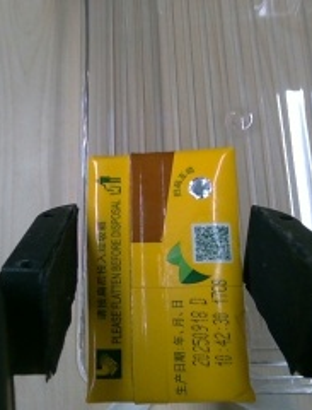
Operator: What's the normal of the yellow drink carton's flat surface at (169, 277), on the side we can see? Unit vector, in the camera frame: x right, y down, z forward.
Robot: [-0.01, -0.21, -0.98]
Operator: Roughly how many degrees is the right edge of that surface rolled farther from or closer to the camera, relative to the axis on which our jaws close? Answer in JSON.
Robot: {"direction": "closer", "degrees": 6}
